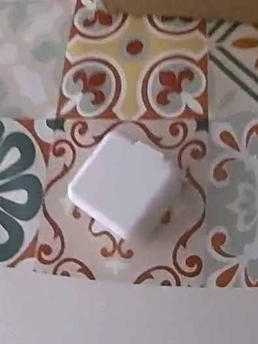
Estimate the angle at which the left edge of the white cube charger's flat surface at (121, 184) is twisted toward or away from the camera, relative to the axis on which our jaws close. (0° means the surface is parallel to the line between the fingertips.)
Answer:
away by 14 degrees
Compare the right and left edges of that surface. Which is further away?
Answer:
left
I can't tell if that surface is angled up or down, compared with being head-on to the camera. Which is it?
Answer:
up
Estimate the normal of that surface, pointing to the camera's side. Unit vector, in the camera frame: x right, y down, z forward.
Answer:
x=-0.22, y=-0.27, z=-0.94
